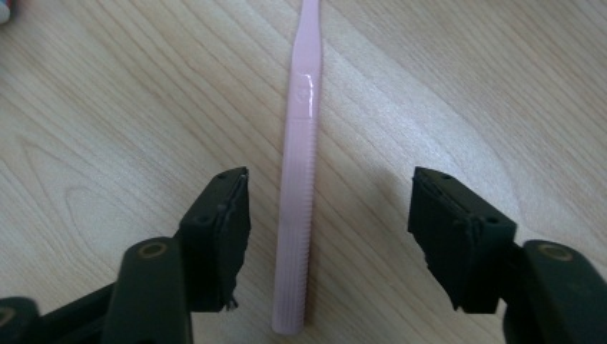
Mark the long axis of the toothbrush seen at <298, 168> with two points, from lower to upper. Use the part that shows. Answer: <287, 334> and <309, 0>
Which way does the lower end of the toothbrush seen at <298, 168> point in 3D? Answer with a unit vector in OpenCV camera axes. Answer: (-0.07, 1.00, 0.07)
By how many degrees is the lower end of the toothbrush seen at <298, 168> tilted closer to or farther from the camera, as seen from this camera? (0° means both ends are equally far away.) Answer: farther by 4°
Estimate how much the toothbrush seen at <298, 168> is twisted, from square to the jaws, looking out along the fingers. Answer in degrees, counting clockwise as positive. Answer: 4
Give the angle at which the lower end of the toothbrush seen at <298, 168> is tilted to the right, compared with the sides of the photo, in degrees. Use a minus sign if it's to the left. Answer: -4
